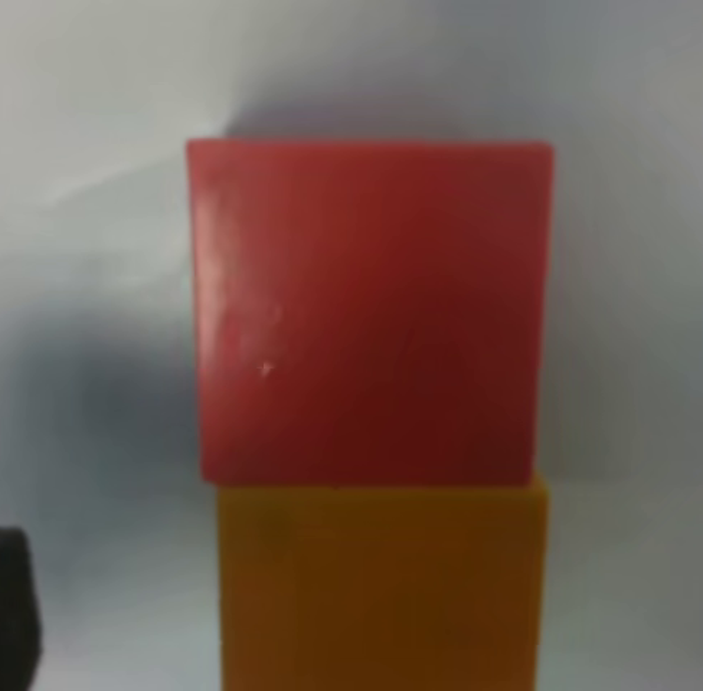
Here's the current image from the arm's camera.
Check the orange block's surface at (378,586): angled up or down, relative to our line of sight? Down.
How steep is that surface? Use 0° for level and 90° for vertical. 1 degree.
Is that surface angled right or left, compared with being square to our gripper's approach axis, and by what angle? 0 degrees.
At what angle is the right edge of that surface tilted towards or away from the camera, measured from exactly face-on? Away from the camera by 4 degrees.
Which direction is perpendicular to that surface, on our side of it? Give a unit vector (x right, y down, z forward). (0.03, 0.22, -0.97)
